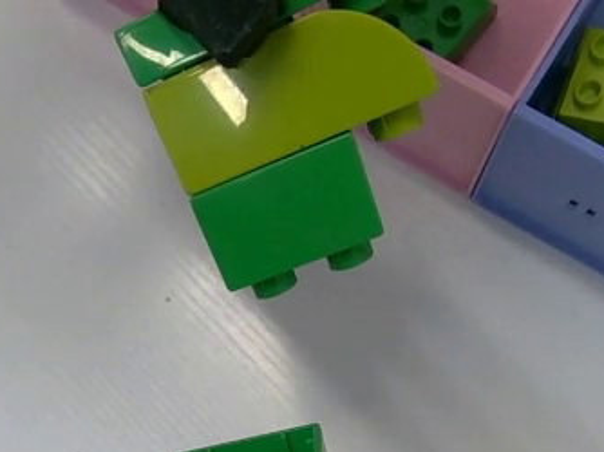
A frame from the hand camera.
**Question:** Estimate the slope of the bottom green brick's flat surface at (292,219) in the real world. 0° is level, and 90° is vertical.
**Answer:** 33 deg

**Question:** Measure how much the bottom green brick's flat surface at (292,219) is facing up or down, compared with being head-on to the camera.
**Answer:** 14 deg down

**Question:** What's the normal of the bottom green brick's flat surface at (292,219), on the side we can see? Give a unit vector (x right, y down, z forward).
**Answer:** [-0.05, 0.24, -0.97]

